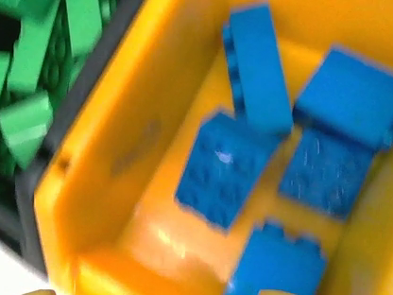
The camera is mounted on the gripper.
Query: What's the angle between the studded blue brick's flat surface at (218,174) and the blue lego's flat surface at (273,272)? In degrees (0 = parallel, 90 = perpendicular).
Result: 42 deg.
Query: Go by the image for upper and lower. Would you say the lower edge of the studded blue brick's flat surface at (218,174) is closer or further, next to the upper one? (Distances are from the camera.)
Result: Further.
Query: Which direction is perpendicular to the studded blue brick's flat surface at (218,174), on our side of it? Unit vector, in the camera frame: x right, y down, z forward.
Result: [-0.36, 0.40, -0.85]
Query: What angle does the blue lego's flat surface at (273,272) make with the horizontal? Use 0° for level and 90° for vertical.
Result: 3 deg.
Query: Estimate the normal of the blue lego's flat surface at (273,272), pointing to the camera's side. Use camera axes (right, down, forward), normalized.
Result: [-0.14, -0.28, -0.95]
